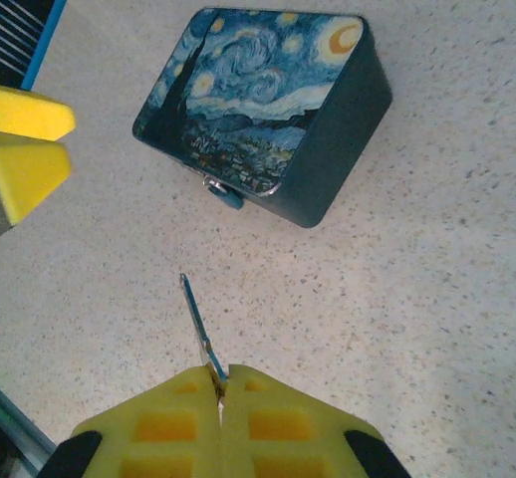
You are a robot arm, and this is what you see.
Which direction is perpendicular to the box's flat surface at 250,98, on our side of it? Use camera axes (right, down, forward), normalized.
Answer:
(-0.49, -0.28, -0.83)
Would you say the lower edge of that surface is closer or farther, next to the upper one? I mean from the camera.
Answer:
Closer.
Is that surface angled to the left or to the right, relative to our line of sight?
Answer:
To the left.
